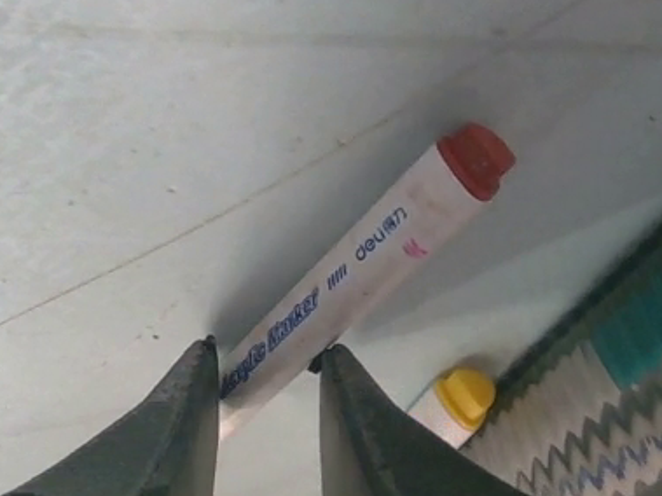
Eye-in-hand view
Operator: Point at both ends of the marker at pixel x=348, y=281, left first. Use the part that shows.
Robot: x=203, y=420 and x=498, y=138
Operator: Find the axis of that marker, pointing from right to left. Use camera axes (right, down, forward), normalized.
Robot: [-0.59, 0.60, 0.53]
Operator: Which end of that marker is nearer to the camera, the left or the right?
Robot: the right end
